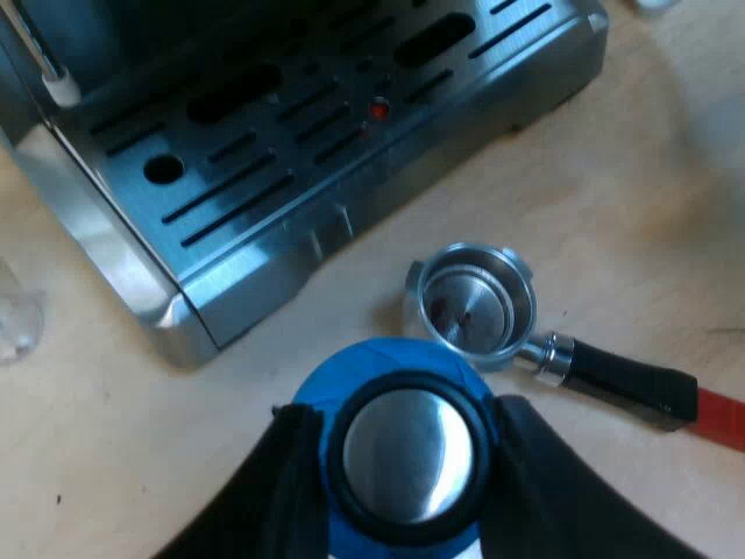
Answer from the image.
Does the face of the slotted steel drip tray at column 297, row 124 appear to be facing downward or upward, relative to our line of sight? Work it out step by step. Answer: Normal (right, down, forward): (0.08, -0.41, -0.91)
Result: up
